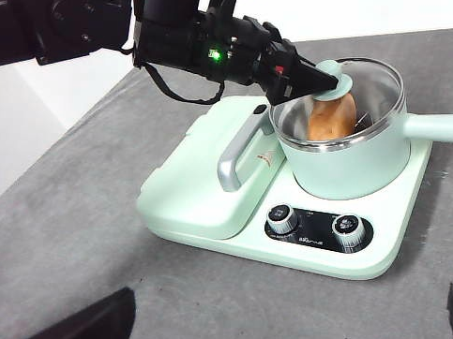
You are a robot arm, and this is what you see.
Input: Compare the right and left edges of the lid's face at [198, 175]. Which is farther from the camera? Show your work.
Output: Normal (right, down, forward): (-0.40, -0.69, -0.60)
Result: Left
